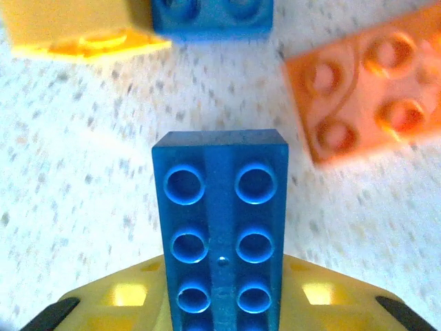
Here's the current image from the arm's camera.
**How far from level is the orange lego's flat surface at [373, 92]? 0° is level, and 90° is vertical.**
4 degrees

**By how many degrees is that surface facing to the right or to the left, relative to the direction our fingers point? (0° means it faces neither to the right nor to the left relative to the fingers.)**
left by 9 degrees

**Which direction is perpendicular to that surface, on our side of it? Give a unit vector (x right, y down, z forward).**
(-0.17, 0.25, -0.95)

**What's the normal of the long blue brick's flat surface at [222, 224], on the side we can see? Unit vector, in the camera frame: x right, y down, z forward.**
(-0.04, 0.28, -0.96)

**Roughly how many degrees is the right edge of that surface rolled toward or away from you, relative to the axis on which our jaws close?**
toward by 2 degrees

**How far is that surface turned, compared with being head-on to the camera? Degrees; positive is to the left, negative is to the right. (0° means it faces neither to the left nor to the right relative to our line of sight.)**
2

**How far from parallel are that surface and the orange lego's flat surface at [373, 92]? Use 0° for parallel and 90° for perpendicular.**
7 degrees

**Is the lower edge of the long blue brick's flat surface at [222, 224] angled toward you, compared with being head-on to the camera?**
no

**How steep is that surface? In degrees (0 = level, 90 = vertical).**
5 degrees

